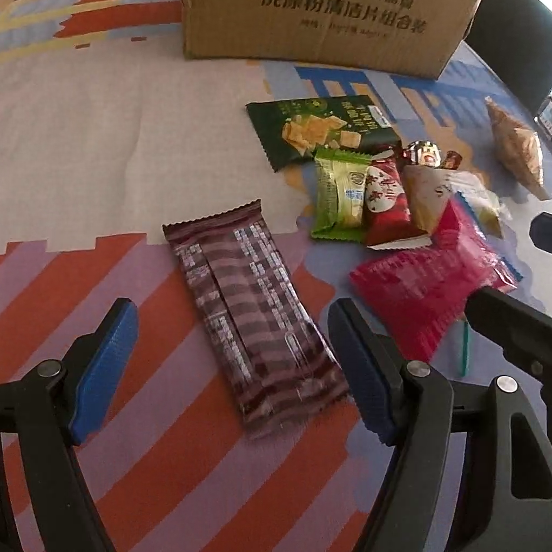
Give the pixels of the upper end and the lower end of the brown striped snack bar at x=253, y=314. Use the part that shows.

x=204, y=207 and x=303, y=418

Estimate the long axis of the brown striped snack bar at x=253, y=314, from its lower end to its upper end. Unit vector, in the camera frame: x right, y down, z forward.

[-0.44, -0.87, 0.24]

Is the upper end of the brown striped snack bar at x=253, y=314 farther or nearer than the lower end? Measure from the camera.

farther

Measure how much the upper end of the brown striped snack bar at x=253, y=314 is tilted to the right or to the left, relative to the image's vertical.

25° to the left

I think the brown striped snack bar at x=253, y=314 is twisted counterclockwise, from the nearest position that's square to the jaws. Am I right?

yes

